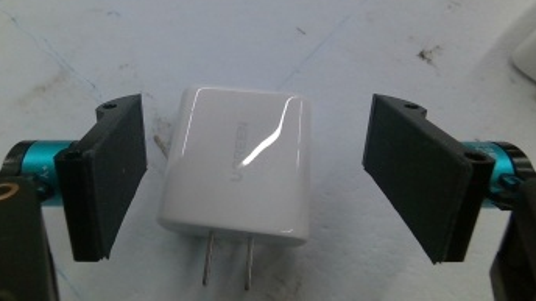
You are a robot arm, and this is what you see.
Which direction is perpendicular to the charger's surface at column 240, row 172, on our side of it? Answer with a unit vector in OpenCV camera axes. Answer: [0.09, -0.36, -0.93]
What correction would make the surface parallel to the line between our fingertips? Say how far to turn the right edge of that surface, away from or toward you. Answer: Turn it away from me by 1°.
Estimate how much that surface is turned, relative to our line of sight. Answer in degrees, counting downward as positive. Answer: -17
